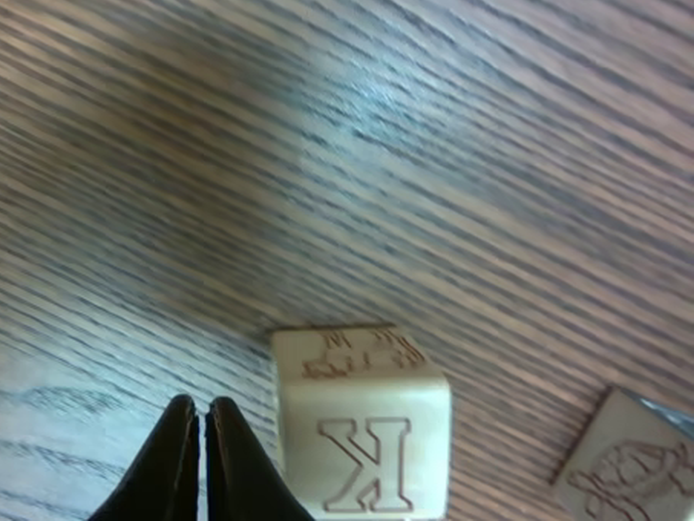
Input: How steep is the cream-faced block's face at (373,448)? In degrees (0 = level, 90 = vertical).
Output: 3 degrees
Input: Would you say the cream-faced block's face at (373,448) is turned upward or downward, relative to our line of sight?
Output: down
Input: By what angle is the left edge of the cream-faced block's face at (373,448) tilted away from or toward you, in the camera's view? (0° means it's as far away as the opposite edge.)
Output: toward by 14 degrees
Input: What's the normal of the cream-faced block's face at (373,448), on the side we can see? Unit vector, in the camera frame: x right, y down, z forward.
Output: [0.20, 0.18, -0.96]
